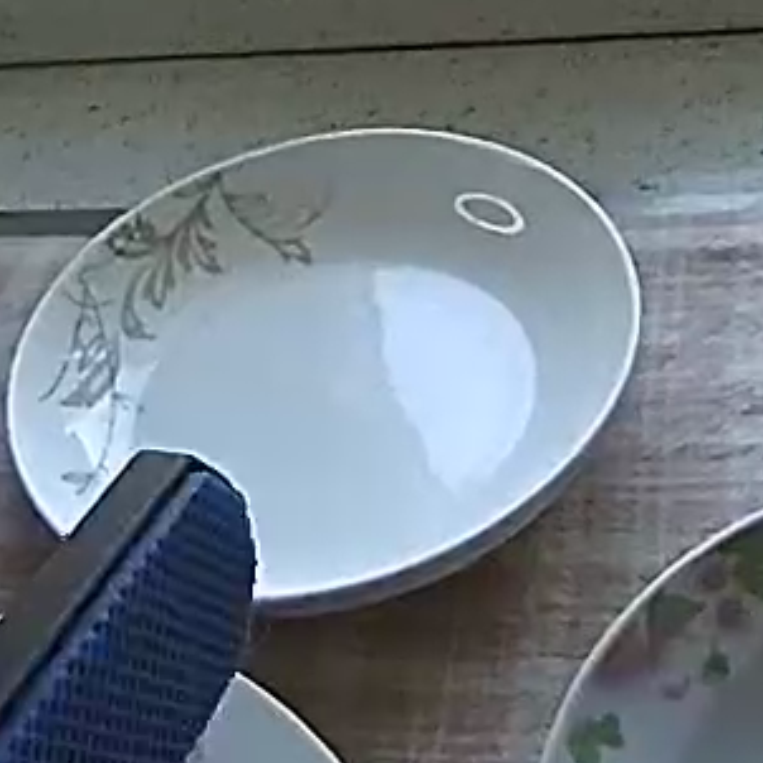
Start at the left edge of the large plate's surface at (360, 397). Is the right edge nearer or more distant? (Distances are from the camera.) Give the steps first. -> Normal (right, down, forward): (-0.21, -0.69, -0.69)
Result: nearer
